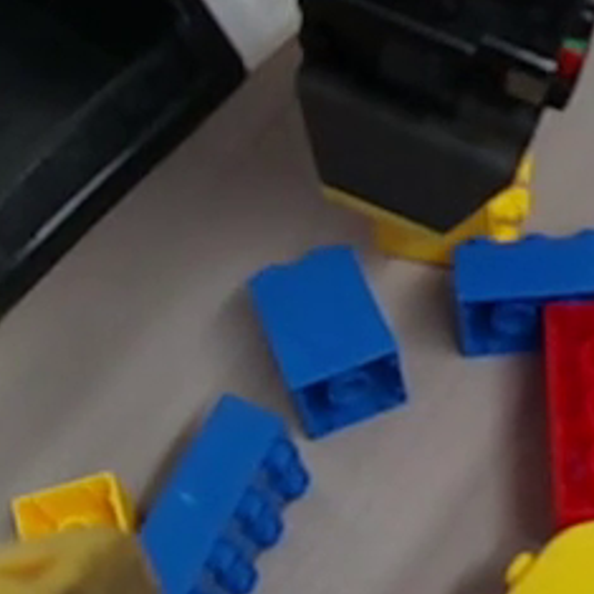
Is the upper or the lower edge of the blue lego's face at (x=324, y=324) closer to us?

Lower

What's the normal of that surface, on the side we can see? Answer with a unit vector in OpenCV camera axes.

[-0.21, -0.54, -0.82]

